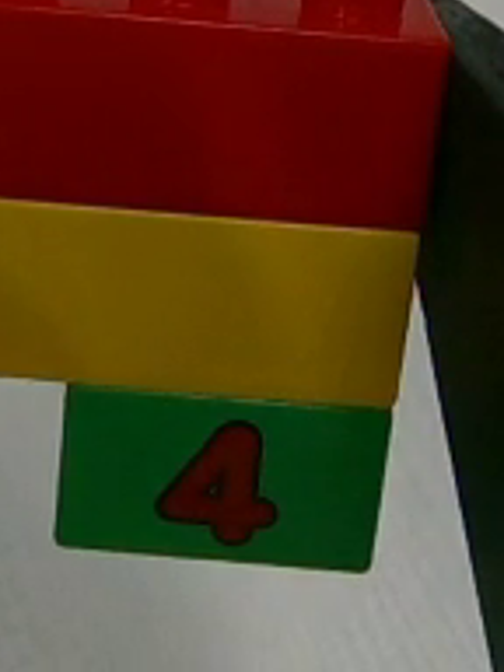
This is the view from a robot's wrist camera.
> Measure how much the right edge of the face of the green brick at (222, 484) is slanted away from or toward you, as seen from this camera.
Away from me by 1 deg.
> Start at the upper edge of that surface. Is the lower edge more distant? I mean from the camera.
Yes.
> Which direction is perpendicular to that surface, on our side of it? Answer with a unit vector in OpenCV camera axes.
(0.03, 0.54, -0.84)
